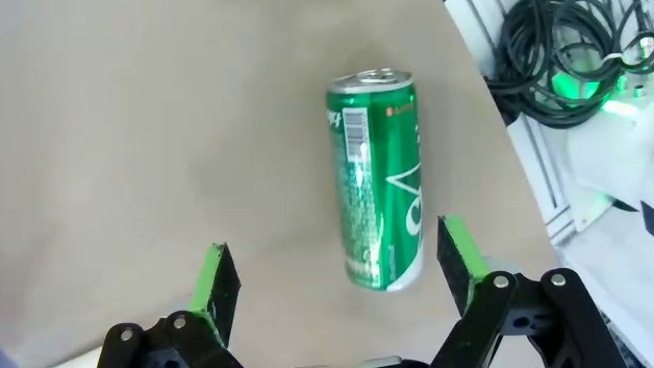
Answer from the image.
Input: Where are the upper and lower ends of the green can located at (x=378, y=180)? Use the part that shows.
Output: (x=368, y=70) and (x=385, y=291)
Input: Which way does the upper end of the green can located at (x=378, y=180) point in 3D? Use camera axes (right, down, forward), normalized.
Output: (-0.12, -0.91, -0.40)
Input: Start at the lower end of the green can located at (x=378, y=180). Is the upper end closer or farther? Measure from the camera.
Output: Closer.
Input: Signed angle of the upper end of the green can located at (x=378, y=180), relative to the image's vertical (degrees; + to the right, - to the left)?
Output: -4
